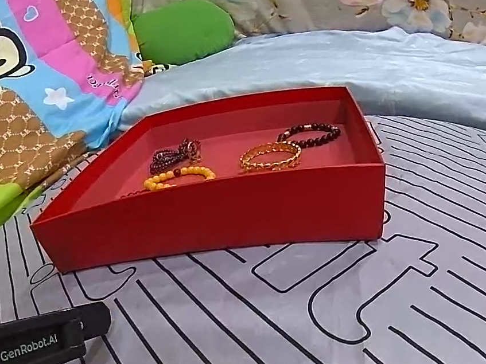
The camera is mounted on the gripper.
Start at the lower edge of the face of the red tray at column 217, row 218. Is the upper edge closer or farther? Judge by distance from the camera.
closer

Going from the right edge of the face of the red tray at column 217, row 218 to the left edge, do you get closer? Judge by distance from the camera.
no

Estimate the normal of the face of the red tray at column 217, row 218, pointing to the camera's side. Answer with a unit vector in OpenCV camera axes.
[-0.13, 0.49, -0.86]

